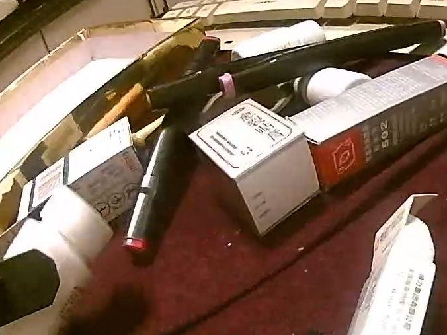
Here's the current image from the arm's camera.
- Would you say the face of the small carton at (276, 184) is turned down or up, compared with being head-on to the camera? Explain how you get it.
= Normal (right, down, forward): [0.42, 0.32, -0.85]
Result: Down.
